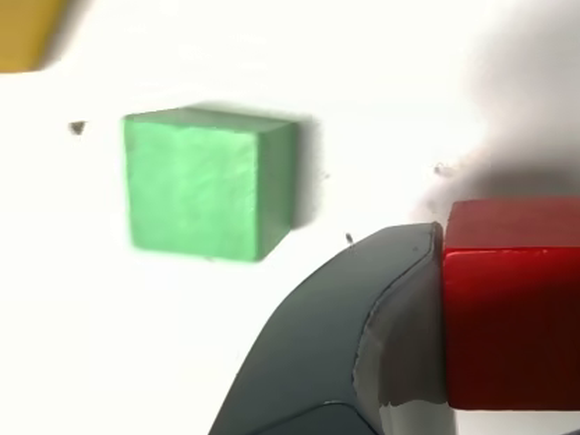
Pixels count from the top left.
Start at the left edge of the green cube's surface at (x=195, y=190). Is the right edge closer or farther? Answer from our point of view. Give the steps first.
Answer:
Normal (right, down, forward): x=-0.23, y=0.22, z=-0.95
Result: Closer
